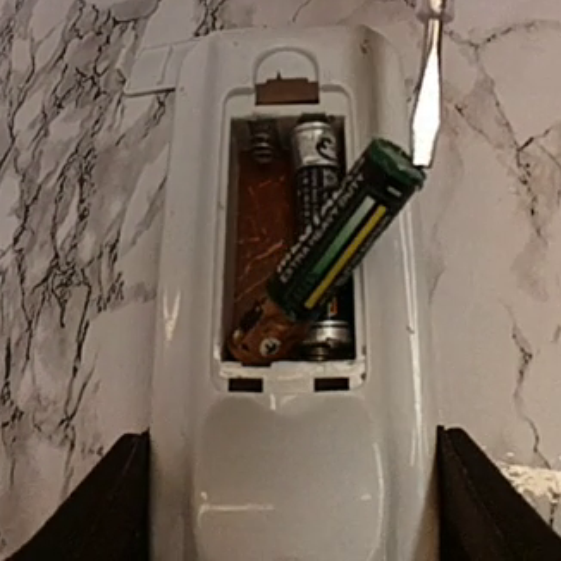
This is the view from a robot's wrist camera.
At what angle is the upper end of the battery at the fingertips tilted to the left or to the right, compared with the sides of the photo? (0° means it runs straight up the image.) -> 37 deg right
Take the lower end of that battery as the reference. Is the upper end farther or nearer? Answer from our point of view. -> nearer
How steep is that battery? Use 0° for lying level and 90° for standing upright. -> 26 deg
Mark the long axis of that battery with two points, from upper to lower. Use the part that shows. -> (403, 151) and (244, 364)
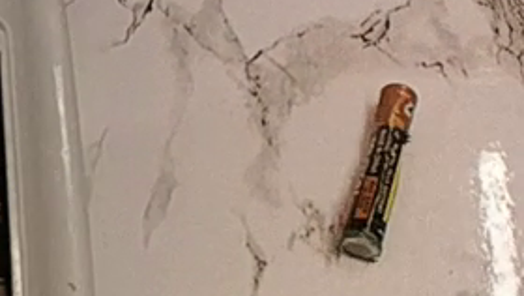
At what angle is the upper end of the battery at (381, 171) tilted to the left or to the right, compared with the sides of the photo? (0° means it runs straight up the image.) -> 13 deg right
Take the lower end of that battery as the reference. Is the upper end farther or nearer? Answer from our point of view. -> farther
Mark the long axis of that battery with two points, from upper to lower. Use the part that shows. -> (399, 83) and (358, 258)
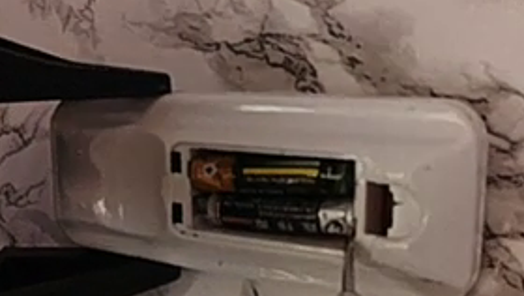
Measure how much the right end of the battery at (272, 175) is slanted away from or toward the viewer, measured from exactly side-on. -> 27 deg toward
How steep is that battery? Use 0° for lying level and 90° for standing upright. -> 4 deg
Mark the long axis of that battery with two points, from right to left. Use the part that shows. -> (355, 181) and (189, 170)
